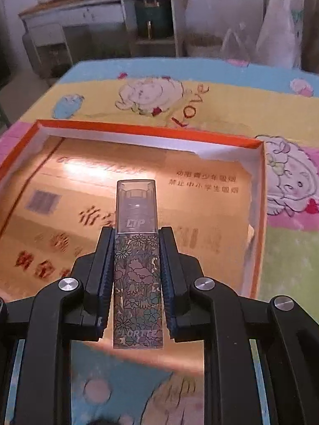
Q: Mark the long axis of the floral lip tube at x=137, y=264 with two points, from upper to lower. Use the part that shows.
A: x=134, y=179 and x=140, y=348
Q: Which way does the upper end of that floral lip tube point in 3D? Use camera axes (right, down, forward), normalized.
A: [-0.08, -0.87, 0.49]
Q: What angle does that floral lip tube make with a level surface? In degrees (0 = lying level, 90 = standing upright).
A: 3 deg
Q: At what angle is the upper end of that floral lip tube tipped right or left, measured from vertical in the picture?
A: 2 deg left
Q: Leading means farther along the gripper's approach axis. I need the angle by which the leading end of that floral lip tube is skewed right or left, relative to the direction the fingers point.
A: 2 deg left
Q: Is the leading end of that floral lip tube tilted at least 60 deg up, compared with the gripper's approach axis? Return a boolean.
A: false
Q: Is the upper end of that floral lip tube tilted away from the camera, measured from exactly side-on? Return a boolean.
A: true
